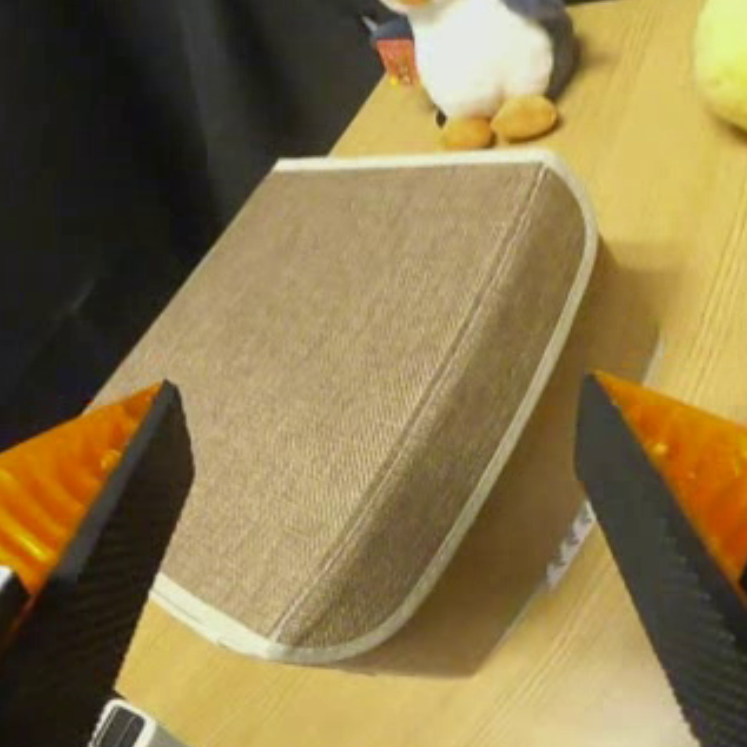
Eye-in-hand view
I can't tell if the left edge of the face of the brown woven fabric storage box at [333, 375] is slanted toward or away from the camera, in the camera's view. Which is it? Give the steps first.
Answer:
Normal (right, down, forward): [-0.53, -0.43, -0.73]
Result: away from the camera
